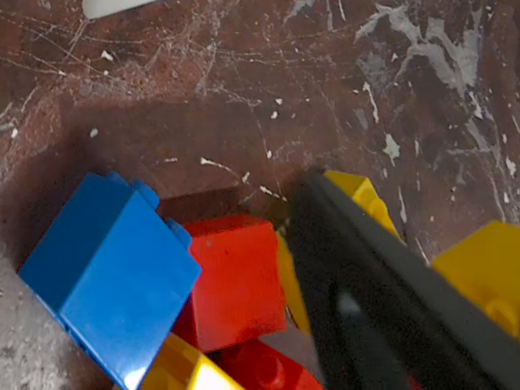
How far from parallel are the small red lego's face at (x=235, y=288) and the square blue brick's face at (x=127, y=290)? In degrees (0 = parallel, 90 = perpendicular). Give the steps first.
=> Normal (right, down, forward): (0.67, 0.15, -0.73)
Other normal: (0.69, 0.13, -0.71)
Result: 2°
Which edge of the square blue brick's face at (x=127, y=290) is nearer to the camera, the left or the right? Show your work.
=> Normal (right, down, forward): (0.69, 0.13, -0.71)
Result: the left edge
